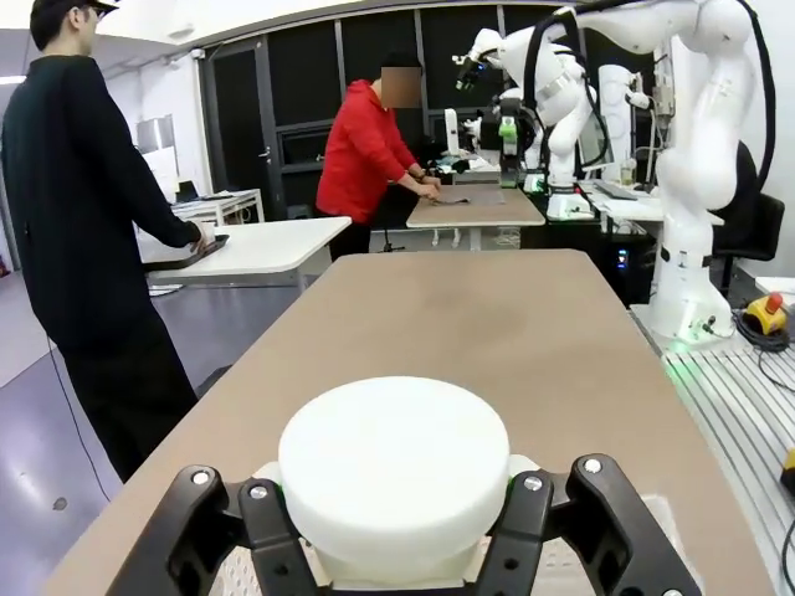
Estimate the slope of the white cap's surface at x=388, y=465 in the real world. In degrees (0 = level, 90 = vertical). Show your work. Normal (right, down, forward): (-0.07, -0.89, -0.45)
Up: (-0.08, -0.93, -0.35)
Result: 6°
